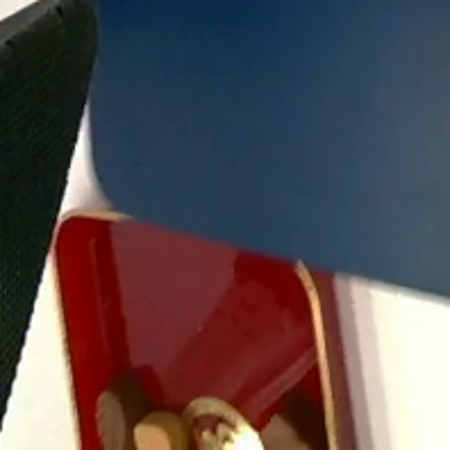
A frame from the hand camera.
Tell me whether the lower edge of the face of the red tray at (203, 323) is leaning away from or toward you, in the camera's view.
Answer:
away from me
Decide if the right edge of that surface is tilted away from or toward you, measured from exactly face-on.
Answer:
toward me
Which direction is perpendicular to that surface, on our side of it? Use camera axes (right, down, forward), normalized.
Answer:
x=-0.67, y=0.30, z=-0.68
